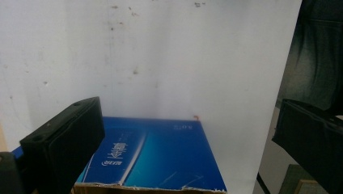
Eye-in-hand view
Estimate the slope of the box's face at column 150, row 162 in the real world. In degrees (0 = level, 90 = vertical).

89 deg

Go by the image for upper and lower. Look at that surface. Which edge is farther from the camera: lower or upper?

upper

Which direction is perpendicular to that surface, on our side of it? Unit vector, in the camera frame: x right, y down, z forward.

[0.06, -0.95, -0.30]

